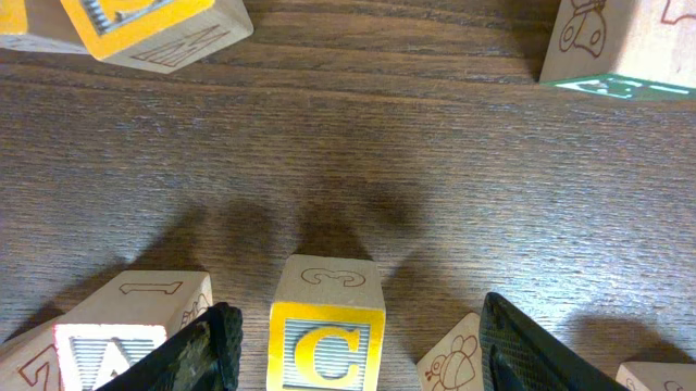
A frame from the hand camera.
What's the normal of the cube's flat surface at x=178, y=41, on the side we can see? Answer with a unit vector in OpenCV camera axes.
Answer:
x=0.39, y=0.89, z=0.22
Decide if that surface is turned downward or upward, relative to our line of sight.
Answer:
Down
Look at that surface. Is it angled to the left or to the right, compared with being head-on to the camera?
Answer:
Right
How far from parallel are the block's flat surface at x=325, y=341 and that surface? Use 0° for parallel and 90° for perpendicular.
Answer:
89°
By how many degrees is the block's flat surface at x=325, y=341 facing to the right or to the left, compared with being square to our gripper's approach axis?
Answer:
1° left
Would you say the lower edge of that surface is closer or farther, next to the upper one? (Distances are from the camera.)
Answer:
Farther
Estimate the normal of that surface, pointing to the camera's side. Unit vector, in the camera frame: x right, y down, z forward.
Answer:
x=-0.02, y=0.26, z=-0.96
